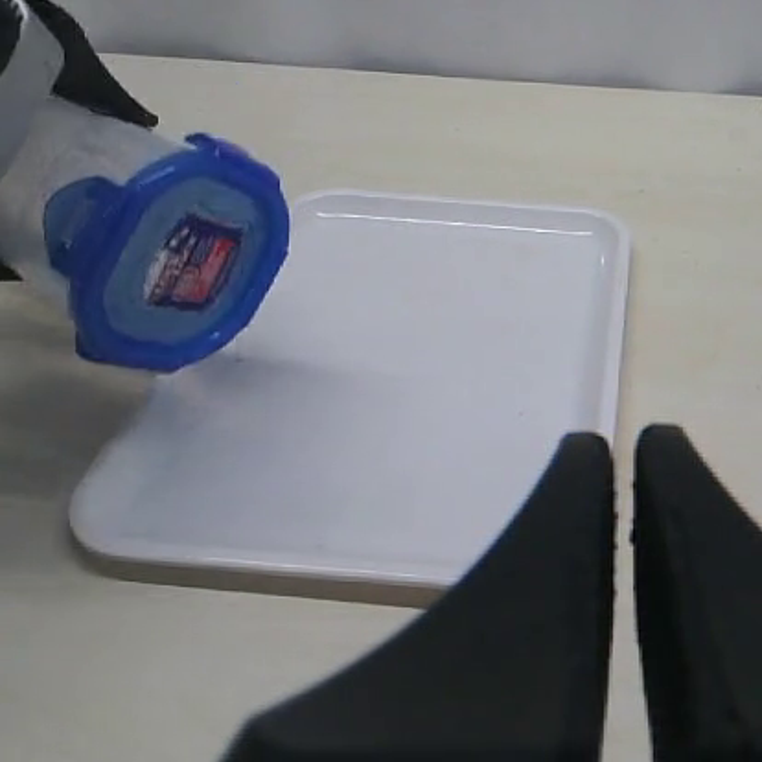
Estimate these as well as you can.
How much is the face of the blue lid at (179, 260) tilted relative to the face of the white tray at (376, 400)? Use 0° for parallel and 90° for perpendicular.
85°.
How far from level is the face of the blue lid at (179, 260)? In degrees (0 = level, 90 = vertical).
85°.
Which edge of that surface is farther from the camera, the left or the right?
Right.
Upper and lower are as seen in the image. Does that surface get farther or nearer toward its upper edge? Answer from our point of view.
Nearer.
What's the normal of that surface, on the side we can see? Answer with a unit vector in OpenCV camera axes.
x=0.71, y=0.49, z=-0.51
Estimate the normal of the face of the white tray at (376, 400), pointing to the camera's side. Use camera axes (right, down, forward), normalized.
x=-0.09, y=-0.75, z=-0.65
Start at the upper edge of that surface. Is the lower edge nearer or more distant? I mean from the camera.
Nearer.
